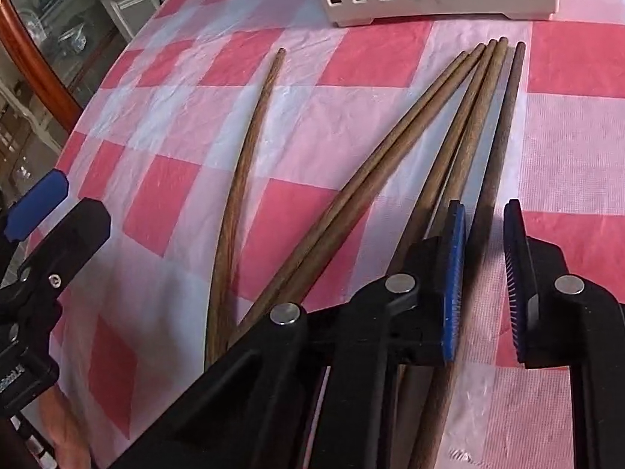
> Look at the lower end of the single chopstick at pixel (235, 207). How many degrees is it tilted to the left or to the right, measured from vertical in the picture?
11 deg left
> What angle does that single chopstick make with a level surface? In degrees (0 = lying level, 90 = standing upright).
1 deg
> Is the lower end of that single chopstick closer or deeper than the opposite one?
Closer
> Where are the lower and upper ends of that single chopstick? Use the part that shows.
(218, 370) and (281, 47)
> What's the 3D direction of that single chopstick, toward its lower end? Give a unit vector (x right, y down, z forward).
(-0.10, 0.92, -0.38)
